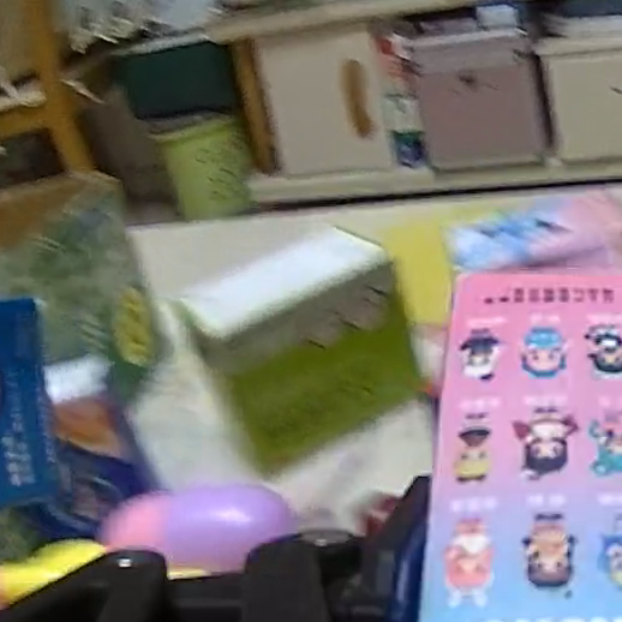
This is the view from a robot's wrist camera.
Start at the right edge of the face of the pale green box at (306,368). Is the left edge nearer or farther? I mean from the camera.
Nearer.
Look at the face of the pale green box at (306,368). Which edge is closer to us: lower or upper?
Upper.
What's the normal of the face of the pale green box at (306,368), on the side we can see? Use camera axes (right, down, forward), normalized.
x=0.38, y=0.30, z=-0.88
